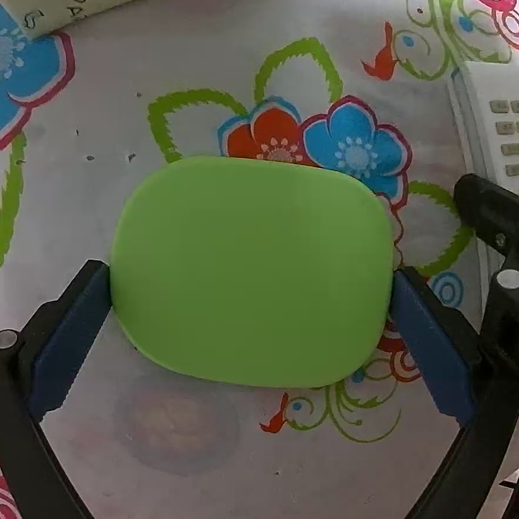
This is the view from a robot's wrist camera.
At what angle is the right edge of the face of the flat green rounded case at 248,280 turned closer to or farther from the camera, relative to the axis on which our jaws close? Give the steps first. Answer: Normal (right, down, forward): (0.02, 0.05, -1.00)
Line between the fingertips: (1.00, 0.00, 0.05)
Result: closer by 1°
